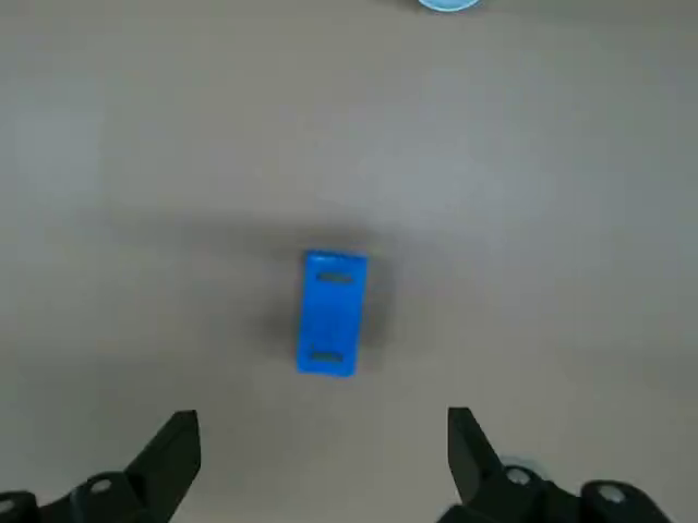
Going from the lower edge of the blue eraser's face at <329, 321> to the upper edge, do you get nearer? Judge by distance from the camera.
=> Yep
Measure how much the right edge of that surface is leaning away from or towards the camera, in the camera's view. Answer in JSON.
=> {"direction": "towards", "degrees": 3}
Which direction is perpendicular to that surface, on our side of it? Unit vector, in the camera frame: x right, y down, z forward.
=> [-0.01, 0.14, -0.99]
